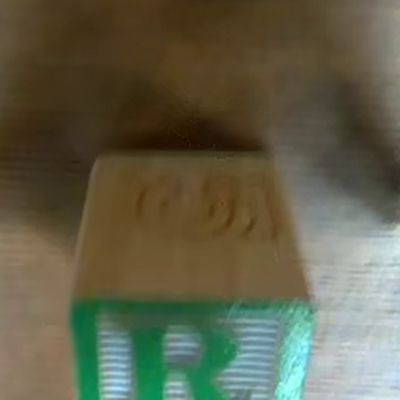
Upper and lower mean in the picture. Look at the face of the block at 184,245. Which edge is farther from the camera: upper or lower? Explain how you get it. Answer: Normal (right, down, forward): [0.04, -0.75, -0.66]
Result: Upper
